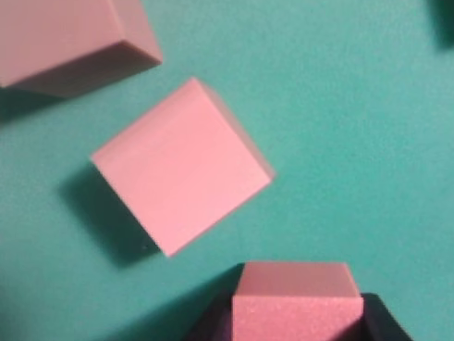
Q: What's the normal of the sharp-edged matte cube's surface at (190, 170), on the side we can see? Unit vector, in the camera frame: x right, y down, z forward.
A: [-0.16, 0.05, -0.99]
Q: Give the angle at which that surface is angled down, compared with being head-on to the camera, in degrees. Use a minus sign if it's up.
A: 3
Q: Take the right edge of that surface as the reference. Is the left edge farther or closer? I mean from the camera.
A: farther
